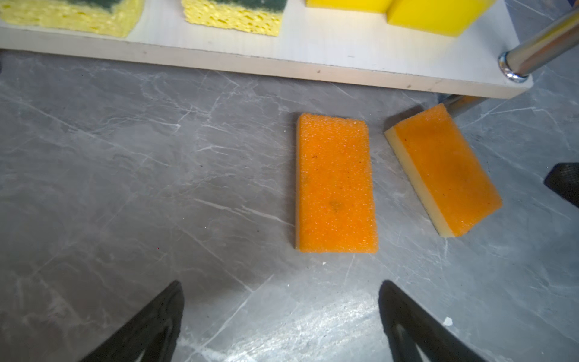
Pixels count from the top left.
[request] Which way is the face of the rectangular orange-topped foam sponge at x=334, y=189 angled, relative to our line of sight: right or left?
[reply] right
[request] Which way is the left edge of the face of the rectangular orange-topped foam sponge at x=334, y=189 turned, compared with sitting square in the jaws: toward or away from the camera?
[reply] toward
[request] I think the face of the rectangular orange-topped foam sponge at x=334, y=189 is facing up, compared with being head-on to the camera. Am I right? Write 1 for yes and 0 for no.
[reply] 1
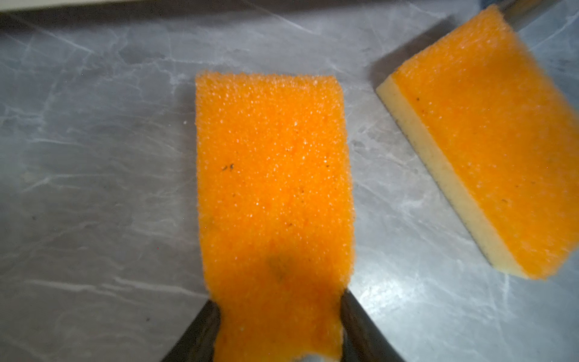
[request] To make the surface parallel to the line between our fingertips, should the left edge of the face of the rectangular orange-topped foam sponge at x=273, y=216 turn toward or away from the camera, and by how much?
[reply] turn it away from the camera by 4°
